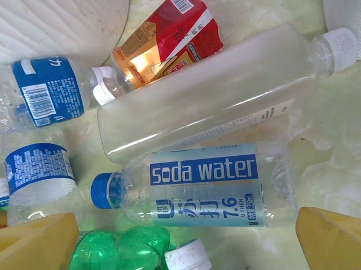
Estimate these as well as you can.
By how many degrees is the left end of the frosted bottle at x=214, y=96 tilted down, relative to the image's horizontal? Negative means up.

21

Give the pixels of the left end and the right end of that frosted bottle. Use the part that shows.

x=99, y=140 and x=356, y=42

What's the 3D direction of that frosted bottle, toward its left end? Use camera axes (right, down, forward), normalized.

(-0.92, 0.33, 0.23)

